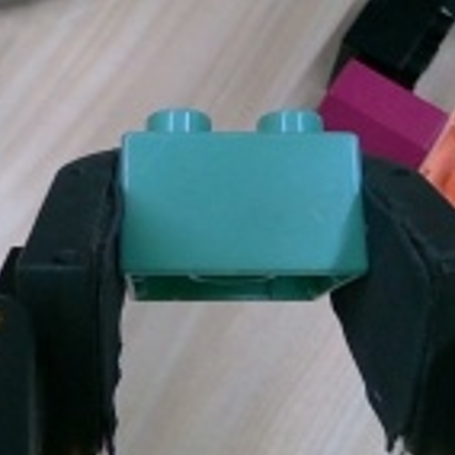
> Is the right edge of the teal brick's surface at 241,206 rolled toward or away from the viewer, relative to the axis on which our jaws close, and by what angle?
2 deg toward the viewer.
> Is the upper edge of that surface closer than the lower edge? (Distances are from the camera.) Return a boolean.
False
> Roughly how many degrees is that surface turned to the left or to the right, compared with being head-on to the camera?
3 deg to the right.
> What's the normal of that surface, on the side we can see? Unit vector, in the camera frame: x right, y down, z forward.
[0.04, -0.16, -0.99]
